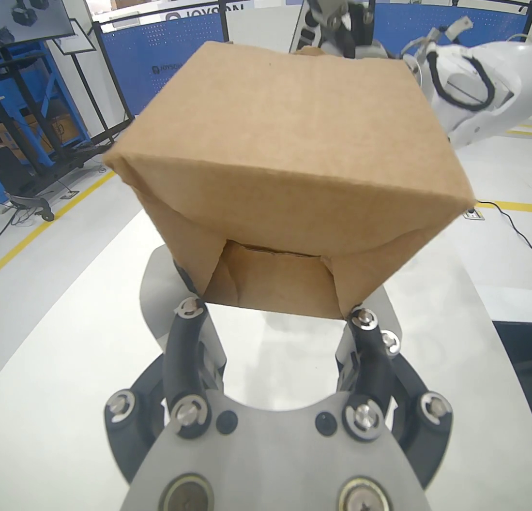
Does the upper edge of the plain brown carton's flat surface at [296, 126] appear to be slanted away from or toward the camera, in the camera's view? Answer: Away.
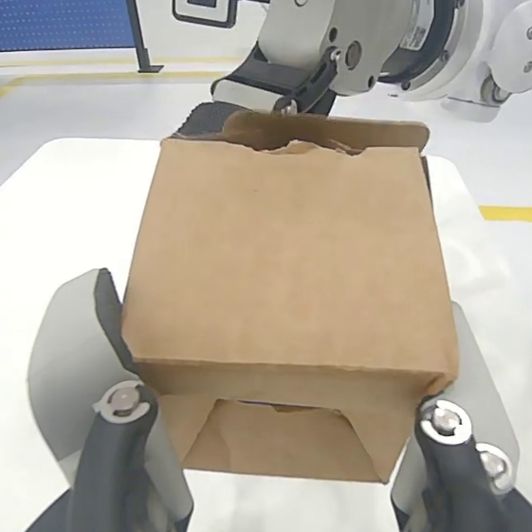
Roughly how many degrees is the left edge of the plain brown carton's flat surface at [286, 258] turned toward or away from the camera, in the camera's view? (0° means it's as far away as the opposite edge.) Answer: 0°.
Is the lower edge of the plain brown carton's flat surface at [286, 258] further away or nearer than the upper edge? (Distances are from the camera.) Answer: Nearer.
